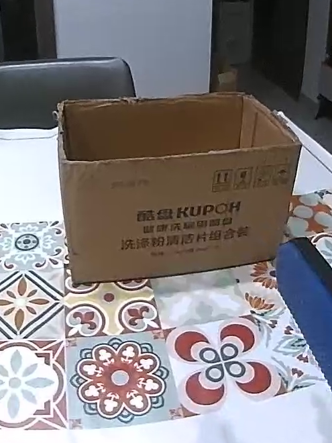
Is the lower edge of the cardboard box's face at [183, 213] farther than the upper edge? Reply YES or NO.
YES
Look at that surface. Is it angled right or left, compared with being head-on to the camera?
right
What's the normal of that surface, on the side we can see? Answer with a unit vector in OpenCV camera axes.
(0.20, 0.62, -0.76)
